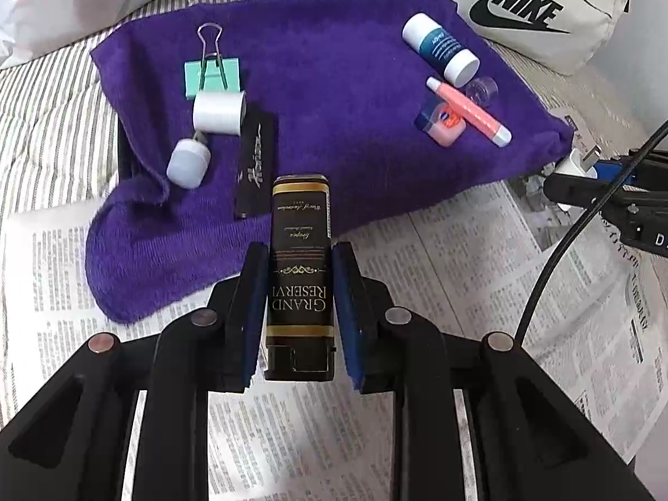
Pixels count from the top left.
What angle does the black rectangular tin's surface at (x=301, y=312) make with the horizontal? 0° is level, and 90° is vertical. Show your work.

Normal (right, down, forward): [0.09, -0.18, -0.98]
Up: [0.20, -0.35, -0.92]
Result: 12°

